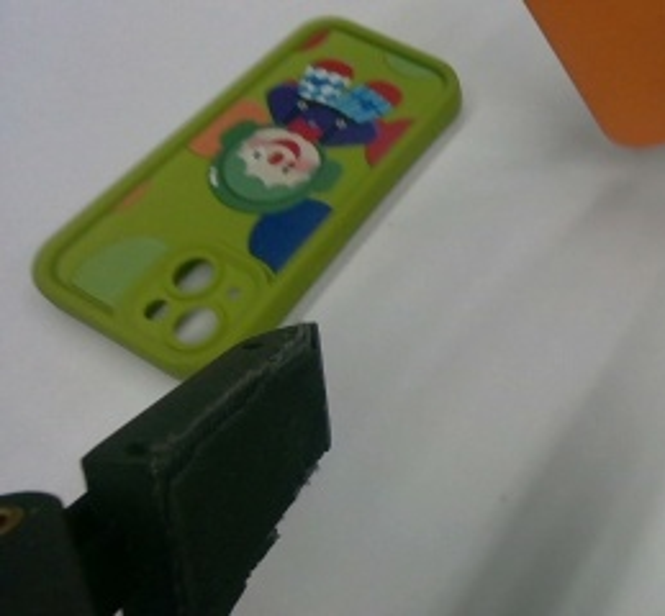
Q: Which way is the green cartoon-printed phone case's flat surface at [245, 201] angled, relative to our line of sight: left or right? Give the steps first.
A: Normal (right, down, forward): [-0.25, -0.45, -0.86]
Result: left
